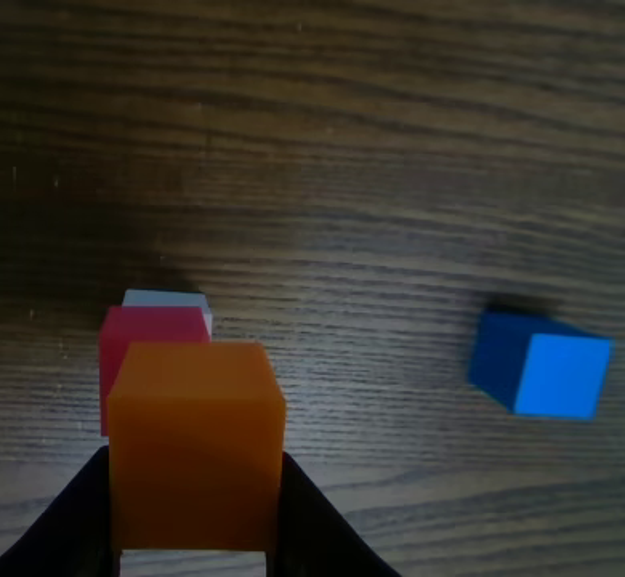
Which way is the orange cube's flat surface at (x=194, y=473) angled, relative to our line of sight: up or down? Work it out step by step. Normal (right, down, forward): [0.24, 0.17, -0.96]
Result: Down
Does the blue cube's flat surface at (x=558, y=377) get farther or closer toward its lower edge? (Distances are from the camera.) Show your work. Normal (right, down, forward): [0.26, 0.19, -0.95]
Result: Farther
